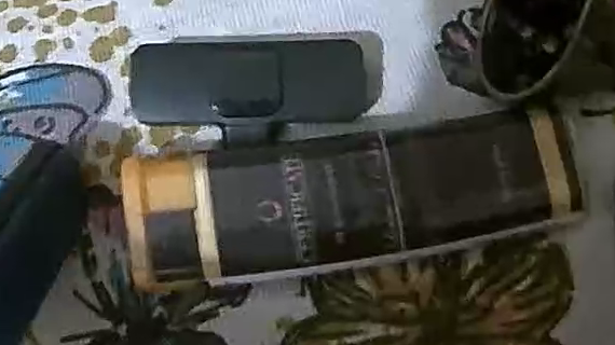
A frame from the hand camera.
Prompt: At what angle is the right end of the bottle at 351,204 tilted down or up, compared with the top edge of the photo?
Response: 9 degrees up

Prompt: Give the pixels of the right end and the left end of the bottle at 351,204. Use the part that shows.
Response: 574,159 and 126,231

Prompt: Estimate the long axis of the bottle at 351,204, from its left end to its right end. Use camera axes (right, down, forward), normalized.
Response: [0.99, -0.15, 0.06]

